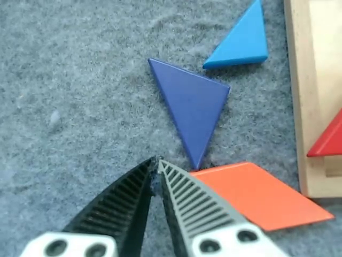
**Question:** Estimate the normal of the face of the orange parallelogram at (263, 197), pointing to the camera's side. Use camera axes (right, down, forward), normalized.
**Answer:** (-0.09, -0.09, -0.99)

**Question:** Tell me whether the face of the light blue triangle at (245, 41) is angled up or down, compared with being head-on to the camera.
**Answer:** Up

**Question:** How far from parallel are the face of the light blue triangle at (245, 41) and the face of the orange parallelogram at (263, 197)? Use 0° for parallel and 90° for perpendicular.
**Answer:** 1°

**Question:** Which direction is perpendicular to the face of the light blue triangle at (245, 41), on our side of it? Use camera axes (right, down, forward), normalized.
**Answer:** (-0.07, -0.08, -0.99)

